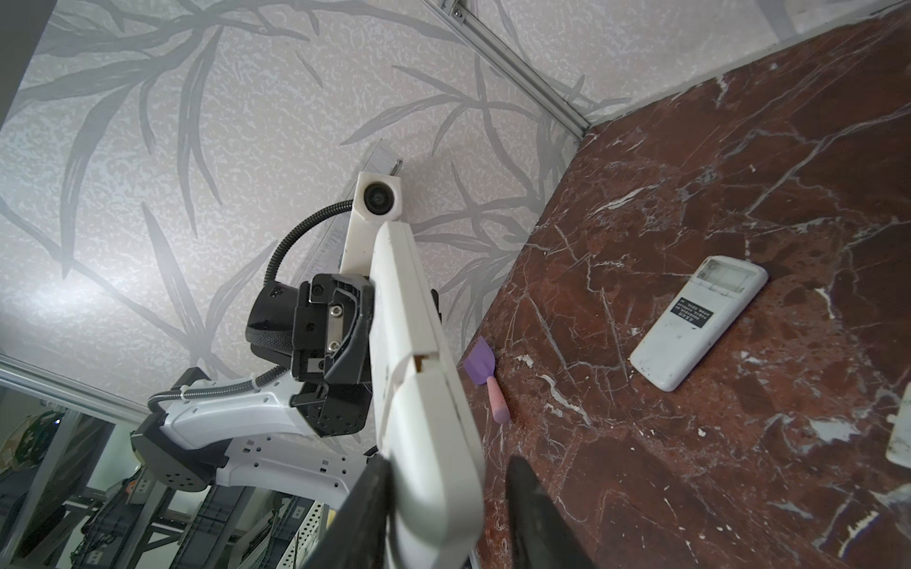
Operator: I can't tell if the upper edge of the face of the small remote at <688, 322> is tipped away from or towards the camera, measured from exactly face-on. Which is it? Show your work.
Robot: Normal (right, down, forward): x=-0.80, y=-0.48, z=-0.36
Result: Away.
